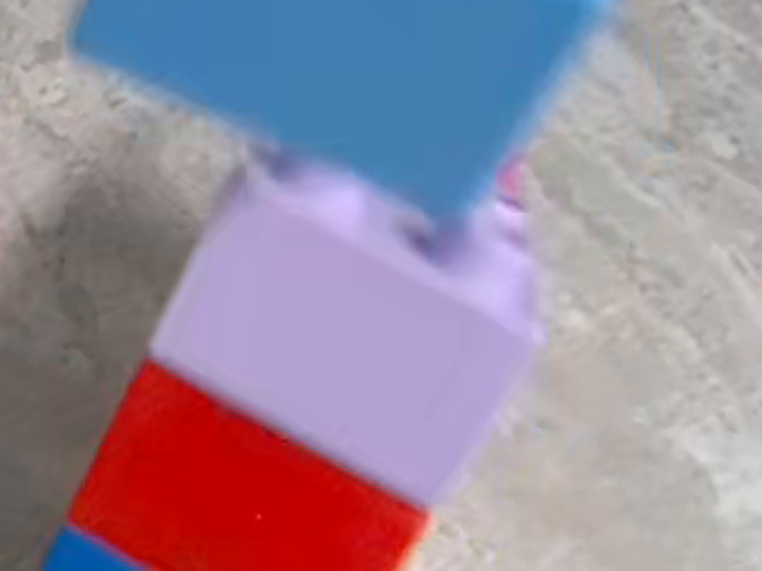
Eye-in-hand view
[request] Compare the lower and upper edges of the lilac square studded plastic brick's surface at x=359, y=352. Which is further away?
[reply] the lower edge
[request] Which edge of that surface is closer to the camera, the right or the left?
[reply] the right edge
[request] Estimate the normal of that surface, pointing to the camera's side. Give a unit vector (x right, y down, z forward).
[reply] (-0.12, 0.44, -0.89)
